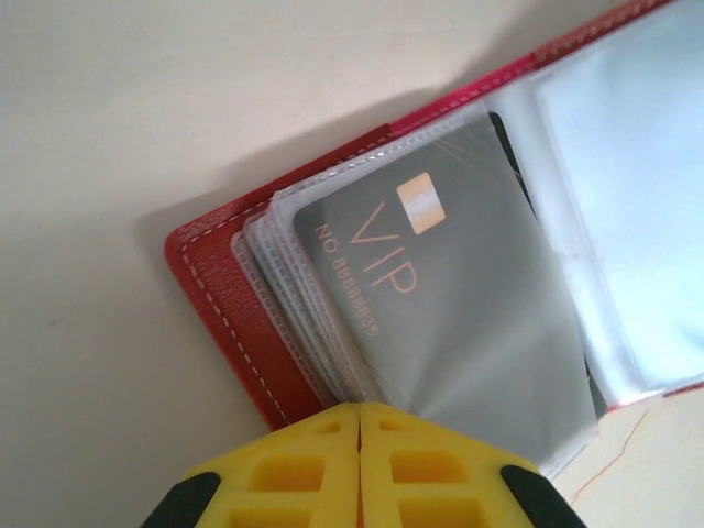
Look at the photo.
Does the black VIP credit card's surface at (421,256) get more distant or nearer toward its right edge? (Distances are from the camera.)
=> more distant
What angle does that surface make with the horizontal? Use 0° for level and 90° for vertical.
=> 2 degrees
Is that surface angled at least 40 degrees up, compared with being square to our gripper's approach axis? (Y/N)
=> N
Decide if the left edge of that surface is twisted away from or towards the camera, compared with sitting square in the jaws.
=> towards
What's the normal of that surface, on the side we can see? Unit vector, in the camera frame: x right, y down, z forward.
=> x=0.36, y=0.01, z=-0.93
